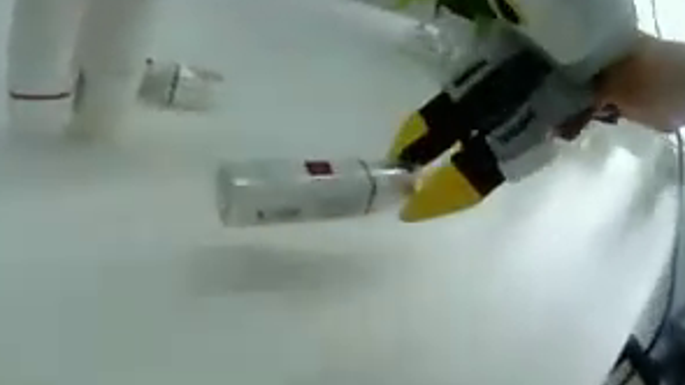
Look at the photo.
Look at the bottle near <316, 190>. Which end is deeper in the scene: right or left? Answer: right
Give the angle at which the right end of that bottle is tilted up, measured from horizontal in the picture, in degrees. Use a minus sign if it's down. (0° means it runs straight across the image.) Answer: 4
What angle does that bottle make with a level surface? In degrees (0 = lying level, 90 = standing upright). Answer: 10°
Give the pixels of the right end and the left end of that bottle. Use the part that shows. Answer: <415, 184> and <218, 197>
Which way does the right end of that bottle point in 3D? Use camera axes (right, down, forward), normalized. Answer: [0.88, -0.06, 0.47]
